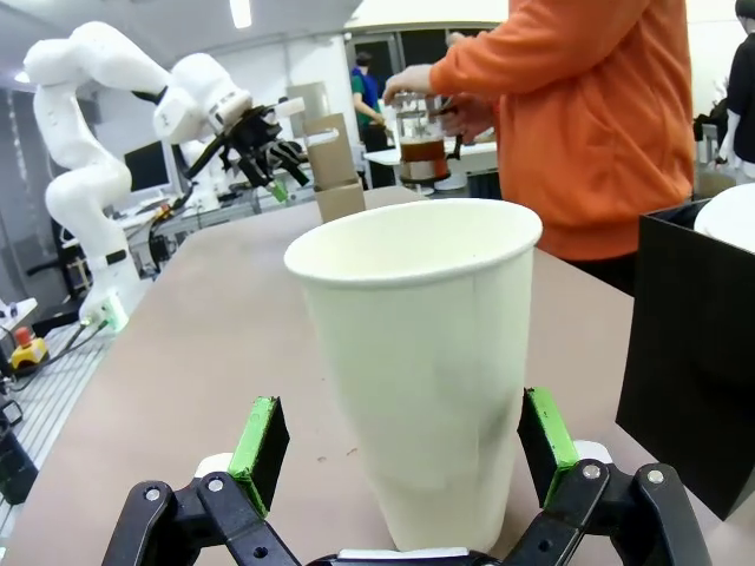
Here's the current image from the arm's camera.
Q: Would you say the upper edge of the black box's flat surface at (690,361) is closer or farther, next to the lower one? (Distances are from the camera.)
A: closer
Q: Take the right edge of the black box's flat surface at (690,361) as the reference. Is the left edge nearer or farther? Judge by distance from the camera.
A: farther
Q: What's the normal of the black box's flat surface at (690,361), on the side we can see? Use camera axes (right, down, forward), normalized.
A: x=-0.95, y=0.25, z=-0.19
